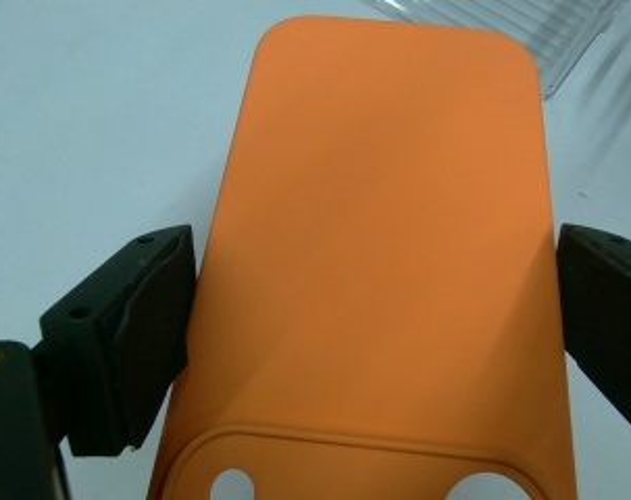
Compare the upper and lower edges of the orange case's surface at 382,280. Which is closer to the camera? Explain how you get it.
Normal (right, down, forward): x=-0.03, y=-0.38, z=-0.92
Result: Lower.
